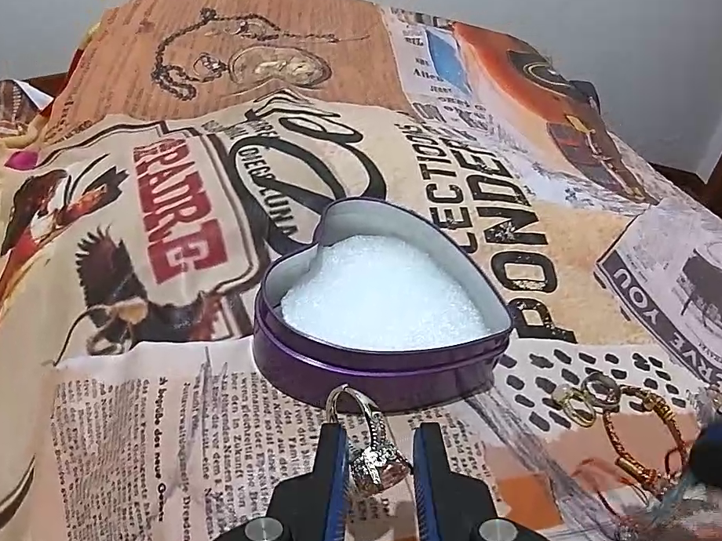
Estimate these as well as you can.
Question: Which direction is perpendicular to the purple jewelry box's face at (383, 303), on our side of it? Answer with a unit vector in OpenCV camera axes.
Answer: [0.10, -0.76, -0.64]

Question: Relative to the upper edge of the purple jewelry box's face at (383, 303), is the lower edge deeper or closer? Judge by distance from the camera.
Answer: closer

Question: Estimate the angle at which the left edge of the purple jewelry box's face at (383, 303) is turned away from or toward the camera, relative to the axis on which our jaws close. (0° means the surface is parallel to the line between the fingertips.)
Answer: 7 degrees toward

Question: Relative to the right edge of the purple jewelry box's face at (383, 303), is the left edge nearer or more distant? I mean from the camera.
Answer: nearer

